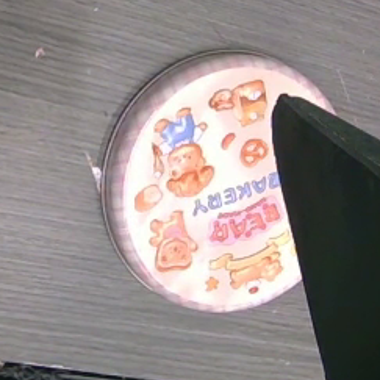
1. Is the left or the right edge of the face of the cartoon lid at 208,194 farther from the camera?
right
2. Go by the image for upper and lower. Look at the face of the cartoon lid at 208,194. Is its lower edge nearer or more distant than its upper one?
more distant
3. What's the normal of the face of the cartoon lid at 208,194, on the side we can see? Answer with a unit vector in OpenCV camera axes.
(0.39, 0.30, -0.87)
